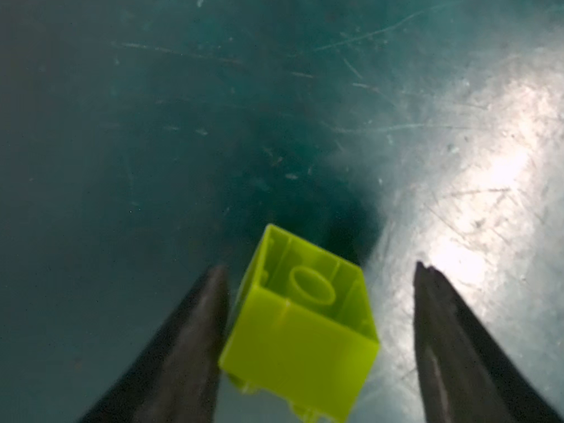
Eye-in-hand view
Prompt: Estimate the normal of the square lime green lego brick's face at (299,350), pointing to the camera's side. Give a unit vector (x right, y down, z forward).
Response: x=-0.04, y=0.32, z=-0.95

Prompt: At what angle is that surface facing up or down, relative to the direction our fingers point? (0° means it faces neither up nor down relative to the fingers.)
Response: 26 degrees up

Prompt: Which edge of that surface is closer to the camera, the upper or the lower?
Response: upper

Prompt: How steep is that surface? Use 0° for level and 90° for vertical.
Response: 3 degrees

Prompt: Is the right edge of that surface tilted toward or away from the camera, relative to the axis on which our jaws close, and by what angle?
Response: 4 degrees away

